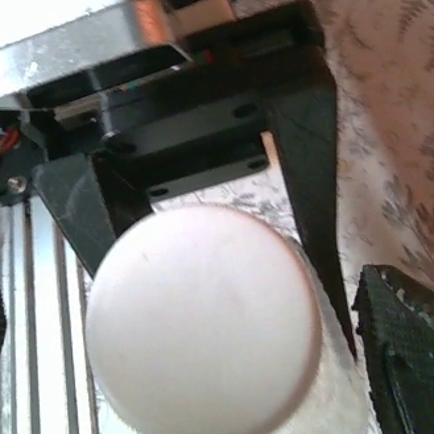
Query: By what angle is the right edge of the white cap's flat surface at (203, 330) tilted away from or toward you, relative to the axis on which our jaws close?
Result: 13 deg toward
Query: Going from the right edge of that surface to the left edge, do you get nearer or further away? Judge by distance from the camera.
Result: further away
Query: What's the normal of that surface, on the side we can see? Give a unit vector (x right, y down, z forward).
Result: x=-0.16, y=-0.26, z=-0.95
